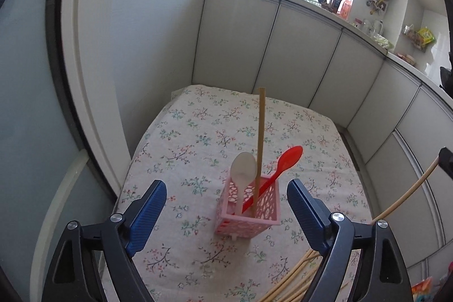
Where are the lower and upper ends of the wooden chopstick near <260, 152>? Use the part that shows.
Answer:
<253, 217> and <262, 87>
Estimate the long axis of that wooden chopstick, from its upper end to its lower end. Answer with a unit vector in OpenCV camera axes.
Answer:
(-0.01, 0.95, 0.32)
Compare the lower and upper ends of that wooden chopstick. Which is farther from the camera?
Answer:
Lower
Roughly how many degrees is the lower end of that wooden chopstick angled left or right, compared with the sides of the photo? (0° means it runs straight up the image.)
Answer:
Left by 4°
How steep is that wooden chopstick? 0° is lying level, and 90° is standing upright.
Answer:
59°
